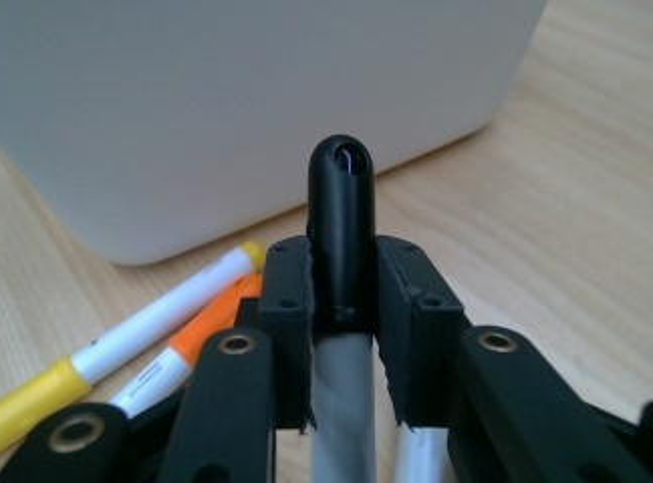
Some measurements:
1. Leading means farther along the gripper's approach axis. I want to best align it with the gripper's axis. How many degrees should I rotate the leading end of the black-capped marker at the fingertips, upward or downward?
turn it down by 64°
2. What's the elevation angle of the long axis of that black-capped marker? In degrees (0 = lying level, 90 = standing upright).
28°
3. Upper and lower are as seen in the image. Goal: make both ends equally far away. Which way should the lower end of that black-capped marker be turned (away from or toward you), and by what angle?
turn it away from me by 10°
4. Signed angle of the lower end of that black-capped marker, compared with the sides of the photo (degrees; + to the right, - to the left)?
1
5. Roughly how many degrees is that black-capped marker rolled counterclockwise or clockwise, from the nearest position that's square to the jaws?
CCW by 1°
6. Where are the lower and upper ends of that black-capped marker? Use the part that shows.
column 345, row 333 and column 341, row 135
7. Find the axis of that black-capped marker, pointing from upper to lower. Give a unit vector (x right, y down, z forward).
[0.01, 0.99, -0.15]
